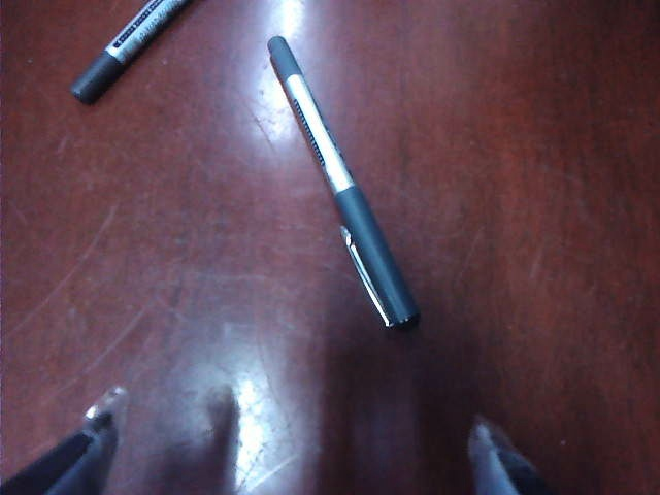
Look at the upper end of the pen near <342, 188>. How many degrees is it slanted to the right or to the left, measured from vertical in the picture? left by 25°
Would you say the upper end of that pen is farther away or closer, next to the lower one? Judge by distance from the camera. farther away
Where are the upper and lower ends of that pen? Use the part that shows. <273, 37> and <406, 326>
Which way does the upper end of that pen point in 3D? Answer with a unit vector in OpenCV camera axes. x=-0.38, y=-0.88, z=0.29
